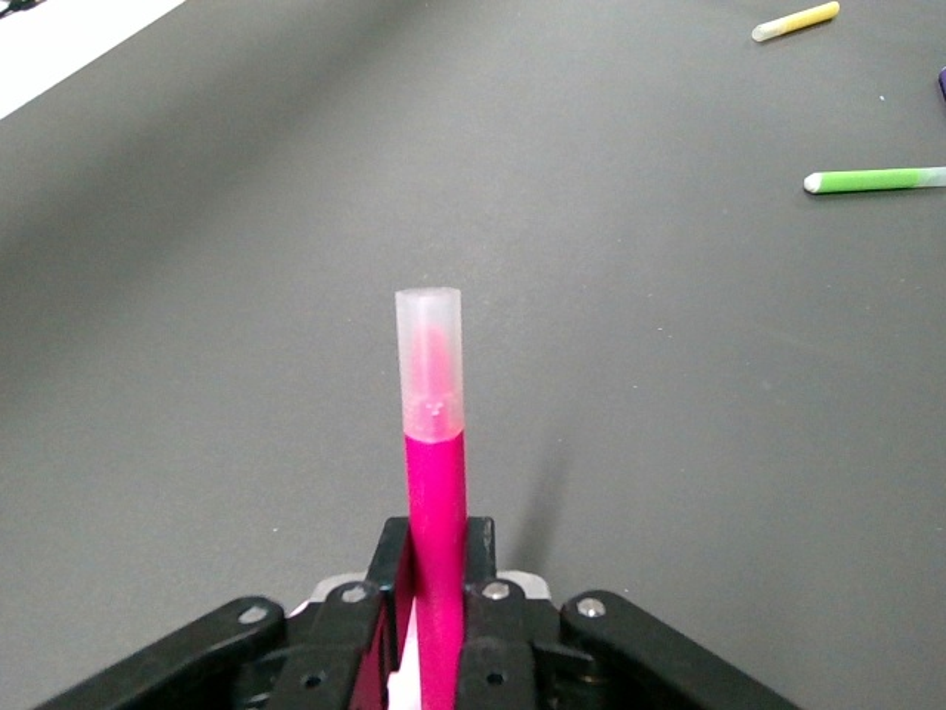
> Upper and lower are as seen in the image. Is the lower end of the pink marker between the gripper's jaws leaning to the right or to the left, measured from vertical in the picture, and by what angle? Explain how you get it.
Ends: lower [445, 709]; upper [428, 288]
Result: To the right by 2°.
